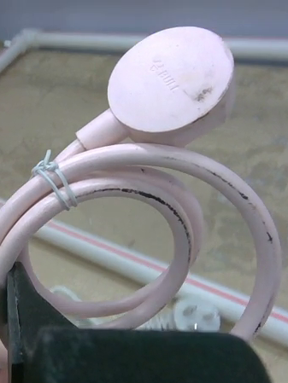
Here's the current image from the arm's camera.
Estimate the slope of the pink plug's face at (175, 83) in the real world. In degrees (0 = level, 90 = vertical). 26°
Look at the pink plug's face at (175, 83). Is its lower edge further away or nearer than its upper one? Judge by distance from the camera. nearer
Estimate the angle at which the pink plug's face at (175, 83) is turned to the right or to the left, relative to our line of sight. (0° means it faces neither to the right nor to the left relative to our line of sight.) 3° left
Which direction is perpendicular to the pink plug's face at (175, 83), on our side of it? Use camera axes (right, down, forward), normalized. x=-0.08, y=-0.27, z=-0.96
